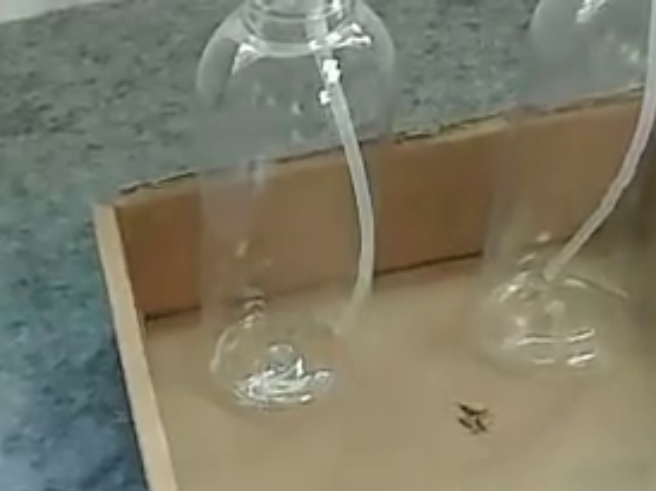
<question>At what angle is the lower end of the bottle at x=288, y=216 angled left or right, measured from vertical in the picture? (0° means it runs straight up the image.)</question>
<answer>Left by 6 degrees.</answer>
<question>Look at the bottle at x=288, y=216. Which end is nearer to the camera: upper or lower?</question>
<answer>The upper end.</answer>
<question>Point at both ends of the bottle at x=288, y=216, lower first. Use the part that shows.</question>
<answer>x=267, y=407 and x=311, y=0</answer>
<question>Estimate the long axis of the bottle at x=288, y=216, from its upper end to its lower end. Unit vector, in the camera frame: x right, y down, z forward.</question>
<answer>x=-0.08, y=0.65, z=0.75</answer>
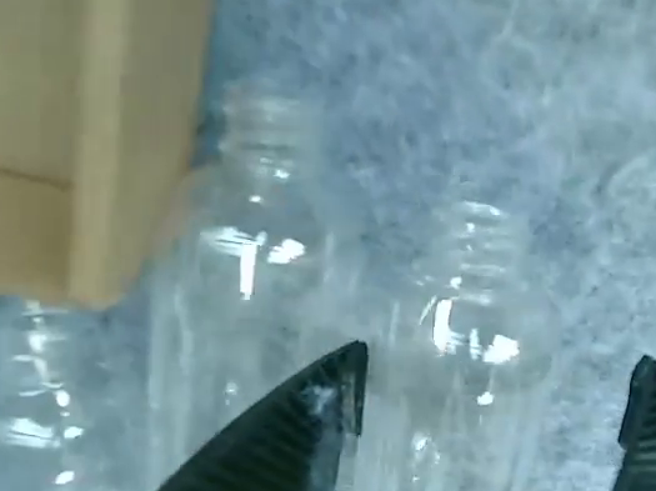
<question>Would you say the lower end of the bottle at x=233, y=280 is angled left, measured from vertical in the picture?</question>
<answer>Yes.</answer>
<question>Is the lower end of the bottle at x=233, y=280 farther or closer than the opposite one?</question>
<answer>Farther.</answer>
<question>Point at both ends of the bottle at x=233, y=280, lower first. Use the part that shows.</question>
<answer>x=174, y=489 and x=287, y=88</answer>
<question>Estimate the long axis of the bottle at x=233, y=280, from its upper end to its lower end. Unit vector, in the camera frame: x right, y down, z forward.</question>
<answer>x=-0.30, y=0.85, z=0.44</answer>
